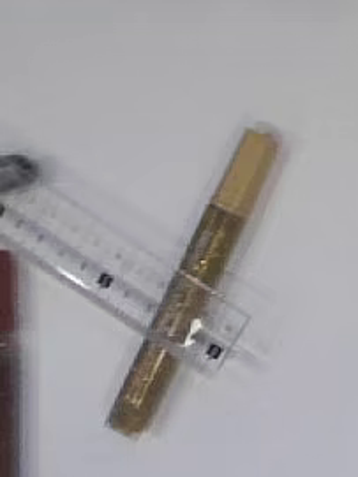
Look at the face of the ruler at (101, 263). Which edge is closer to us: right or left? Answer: the right edge
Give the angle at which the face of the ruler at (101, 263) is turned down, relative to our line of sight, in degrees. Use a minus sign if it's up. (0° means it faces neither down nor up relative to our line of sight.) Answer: -3
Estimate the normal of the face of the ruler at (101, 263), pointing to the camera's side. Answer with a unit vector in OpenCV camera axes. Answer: [-0.48, -0.07, -0.88]
